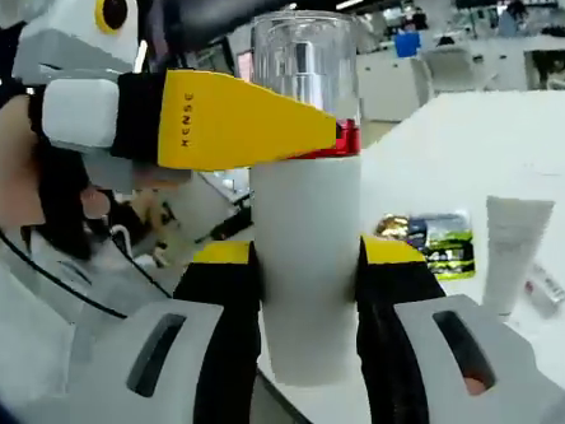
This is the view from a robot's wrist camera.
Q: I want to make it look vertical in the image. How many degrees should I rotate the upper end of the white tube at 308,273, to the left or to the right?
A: Turn it 1° right.
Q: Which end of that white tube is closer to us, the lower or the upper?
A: Upper.
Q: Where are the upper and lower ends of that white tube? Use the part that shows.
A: 306,157 and 311,385
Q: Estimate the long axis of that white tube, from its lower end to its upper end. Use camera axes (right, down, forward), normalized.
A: x=-0.03, y=-0.95, z=-0.32
